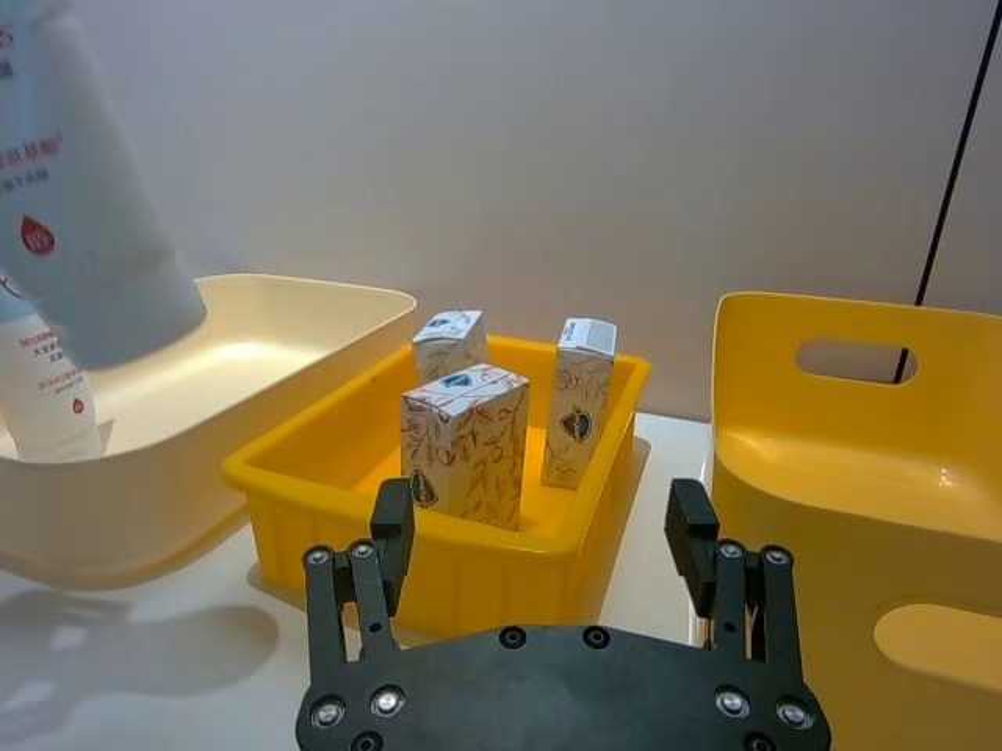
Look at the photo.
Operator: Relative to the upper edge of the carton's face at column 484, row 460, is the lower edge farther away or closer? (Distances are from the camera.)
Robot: farther away
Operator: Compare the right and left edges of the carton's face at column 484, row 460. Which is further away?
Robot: the right edge
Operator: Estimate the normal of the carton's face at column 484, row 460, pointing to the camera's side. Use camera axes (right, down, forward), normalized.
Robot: (0.77, 0.29, -0.57)
